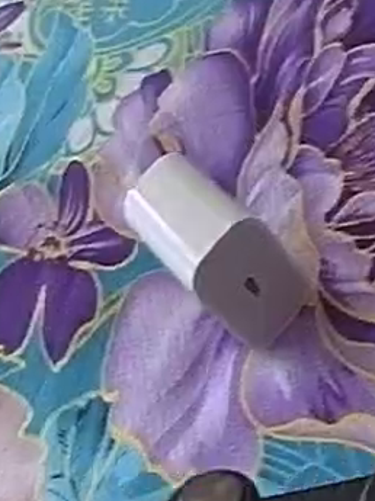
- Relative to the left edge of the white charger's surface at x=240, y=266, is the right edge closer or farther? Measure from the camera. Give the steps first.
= Normal (right, down, forward): (0.49, 0.43, -0.76)
Result: Farther.
